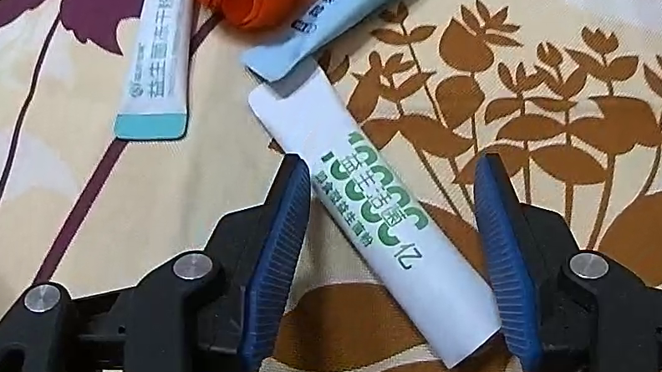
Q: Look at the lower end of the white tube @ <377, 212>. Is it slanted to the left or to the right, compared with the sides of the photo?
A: Right.
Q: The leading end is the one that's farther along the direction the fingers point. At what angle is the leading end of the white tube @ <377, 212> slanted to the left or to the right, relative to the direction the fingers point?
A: Left by 39 degrees.
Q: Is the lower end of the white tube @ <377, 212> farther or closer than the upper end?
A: Closer.
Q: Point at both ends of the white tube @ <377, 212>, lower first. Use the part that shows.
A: <485, 343> and <275, 74>
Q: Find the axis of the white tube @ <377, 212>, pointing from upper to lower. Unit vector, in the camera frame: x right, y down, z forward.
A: [0.51, 0.73, -0.46]
